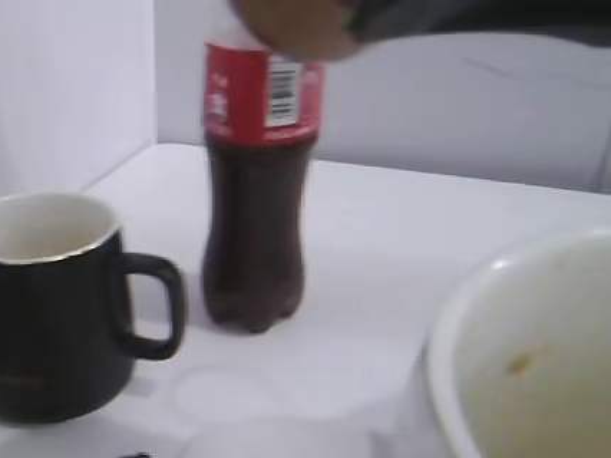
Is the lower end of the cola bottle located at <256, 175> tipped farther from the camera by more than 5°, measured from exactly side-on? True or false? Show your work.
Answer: Ends: lower <255, 332>; upper <258, 1>
Axis, upper to lower (right, down, forward): (-0.03, 0.88, 0.48)
Result: True.
